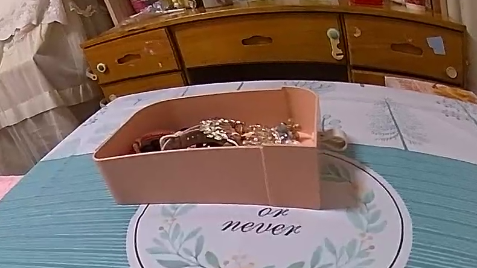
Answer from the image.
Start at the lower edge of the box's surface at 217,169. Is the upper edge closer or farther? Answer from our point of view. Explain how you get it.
Normal (right, down, forward): (-0.22, 0.44, -0.87)
Result: Closer.
